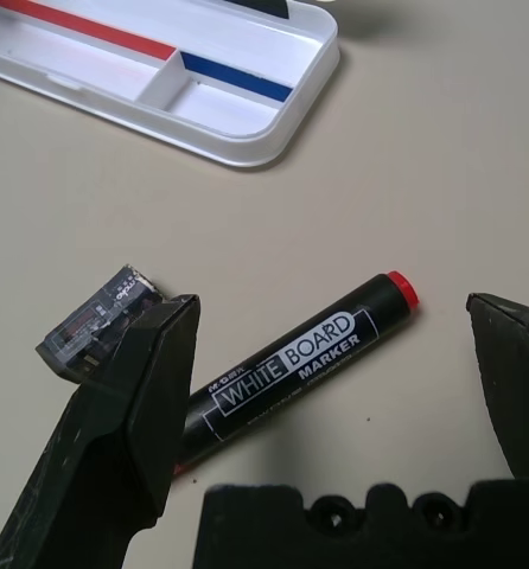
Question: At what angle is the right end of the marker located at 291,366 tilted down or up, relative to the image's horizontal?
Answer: 34° up

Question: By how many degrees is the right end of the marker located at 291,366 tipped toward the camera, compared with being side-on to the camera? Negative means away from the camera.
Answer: -4

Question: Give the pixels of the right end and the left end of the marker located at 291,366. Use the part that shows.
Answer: 410,284 and 163,452

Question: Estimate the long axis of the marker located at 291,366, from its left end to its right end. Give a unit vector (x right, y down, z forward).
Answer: x=0.84, y=-0.54, z=0.11

